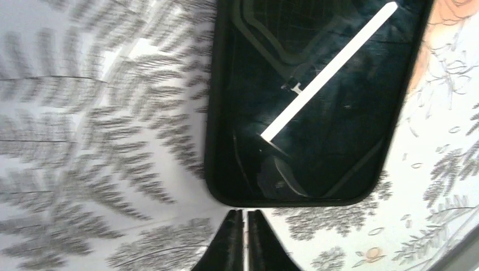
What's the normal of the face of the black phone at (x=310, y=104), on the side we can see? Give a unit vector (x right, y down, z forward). x=0.15, y=0.24, z=-0.96
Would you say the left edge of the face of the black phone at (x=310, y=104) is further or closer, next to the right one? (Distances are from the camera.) closer
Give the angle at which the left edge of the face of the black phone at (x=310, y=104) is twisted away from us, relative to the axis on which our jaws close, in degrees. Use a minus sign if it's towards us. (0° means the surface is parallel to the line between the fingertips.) -10
